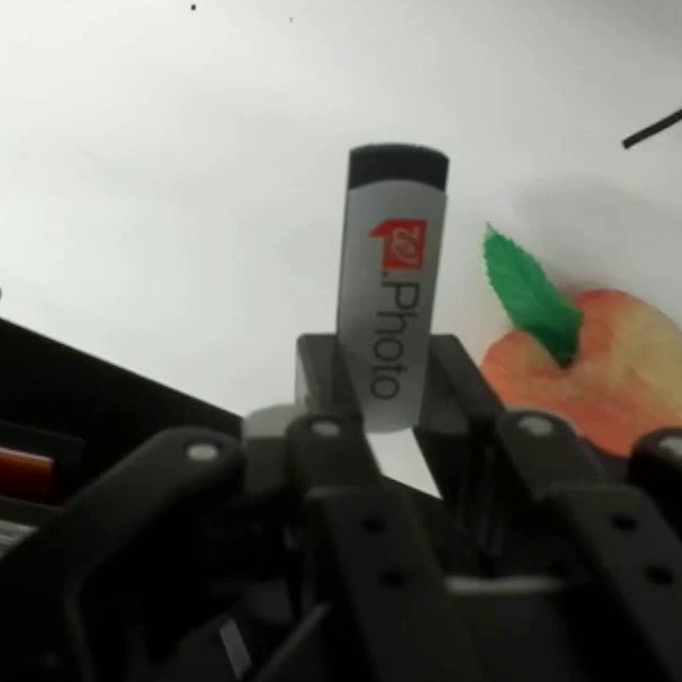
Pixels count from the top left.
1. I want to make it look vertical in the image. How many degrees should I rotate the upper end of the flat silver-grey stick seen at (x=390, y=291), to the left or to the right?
Turn it 3 degrees left
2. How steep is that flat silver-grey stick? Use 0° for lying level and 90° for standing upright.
11 degrees
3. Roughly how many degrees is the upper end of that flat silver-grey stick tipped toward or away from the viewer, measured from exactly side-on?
10 degrees toward
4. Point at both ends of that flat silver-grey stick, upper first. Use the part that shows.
(x=398, y=145) and (x=383, y=433)
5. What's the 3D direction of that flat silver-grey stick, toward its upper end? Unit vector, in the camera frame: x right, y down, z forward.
[0.03, -0.97, -0.24]
